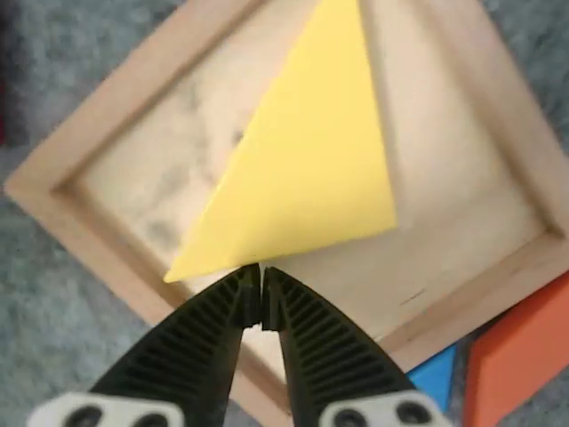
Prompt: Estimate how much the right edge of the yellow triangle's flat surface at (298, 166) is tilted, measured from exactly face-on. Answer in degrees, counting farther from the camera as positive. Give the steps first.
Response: Normal (right, down, forward): [0.03, 0.31, -0.95]
Result: 4

